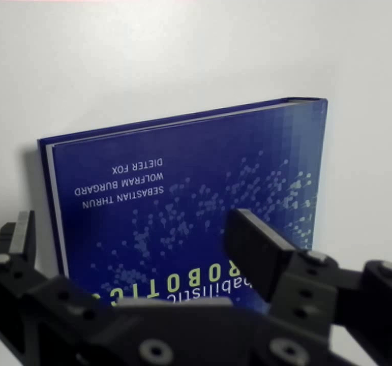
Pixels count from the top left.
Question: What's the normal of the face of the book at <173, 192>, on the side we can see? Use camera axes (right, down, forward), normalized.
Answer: x=0.54, y=0.26, z=-0.80

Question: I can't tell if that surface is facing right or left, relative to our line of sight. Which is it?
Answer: Right

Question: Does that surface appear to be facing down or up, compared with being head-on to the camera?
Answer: Down

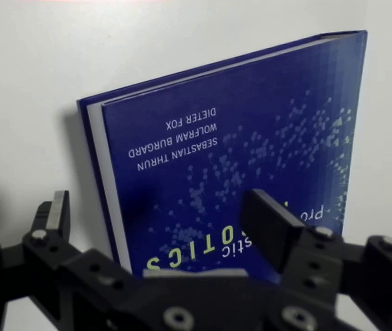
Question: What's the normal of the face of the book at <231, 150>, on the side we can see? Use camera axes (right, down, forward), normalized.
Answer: x=0.59, y=0.30, z=-0.75

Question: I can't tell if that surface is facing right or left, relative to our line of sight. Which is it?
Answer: Right

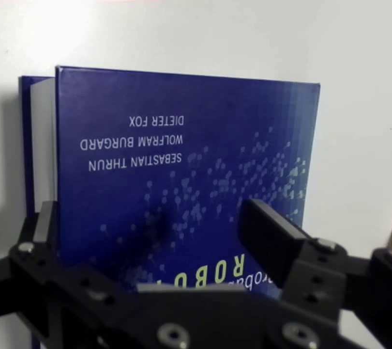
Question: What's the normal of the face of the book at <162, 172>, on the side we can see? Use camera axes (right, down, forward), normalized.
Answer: x=0.73, y=0.16, z=-0.67

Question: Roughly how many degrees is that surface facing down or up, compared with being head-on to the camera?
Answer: 12° down

